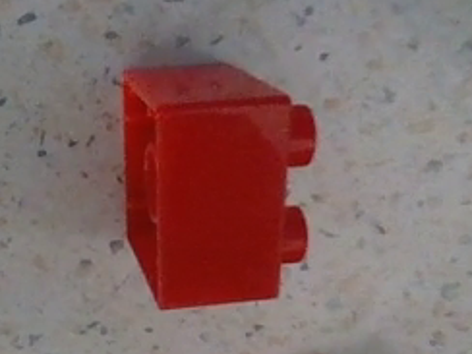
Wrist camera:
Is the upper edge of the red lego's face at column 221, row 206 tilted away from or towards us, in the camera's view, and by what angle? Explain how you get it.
Normal (right, down, forward): x=0.24, y=0.31, z=-0.92
Result: 20° towards
